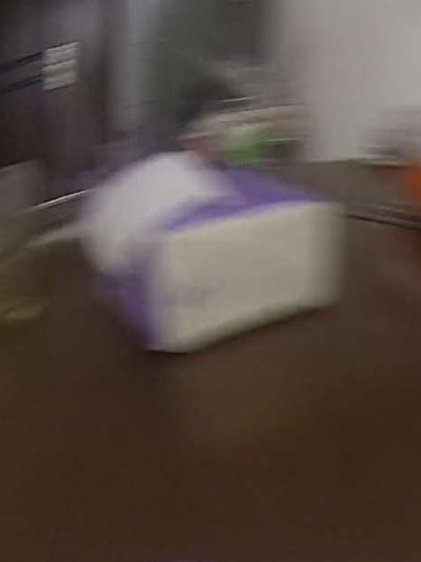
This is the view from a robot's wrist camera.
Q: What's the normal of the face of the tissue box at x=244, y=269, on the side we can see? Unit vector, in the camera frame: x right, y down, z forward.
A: [0.35, 0.33, -0.87]
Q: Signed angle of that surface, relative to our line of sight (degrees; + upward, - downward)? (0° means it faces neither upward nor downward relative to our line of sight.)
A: -21
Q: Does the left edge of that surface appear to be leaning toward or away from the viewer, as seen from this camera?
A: Toward the viewer
